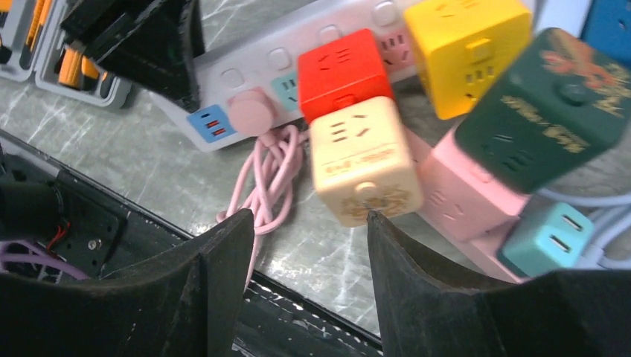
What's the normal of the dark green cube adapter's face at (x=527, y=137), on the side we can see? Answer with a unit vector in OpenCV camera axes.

x=-0.66, y=0.63, z=-0.41

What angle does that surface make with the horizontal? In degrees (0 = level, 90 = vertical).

61 degrees

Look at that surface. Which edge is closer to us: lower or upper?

Upper

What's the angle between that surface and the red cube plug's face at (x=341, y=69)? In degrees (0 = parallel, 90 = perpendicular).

78 degrees

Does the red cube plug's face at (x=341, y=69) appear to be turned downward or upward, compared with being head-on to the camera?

Up

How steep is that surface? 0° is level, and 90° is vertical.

28 degrees

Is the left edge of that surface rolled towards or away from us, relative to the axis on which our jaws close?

Away

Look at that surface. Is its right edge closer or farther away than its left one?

Closer

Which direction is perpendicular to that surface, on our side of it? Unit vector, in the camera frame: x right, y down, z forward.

x=-0.36, y=-0.54, z=-0.76

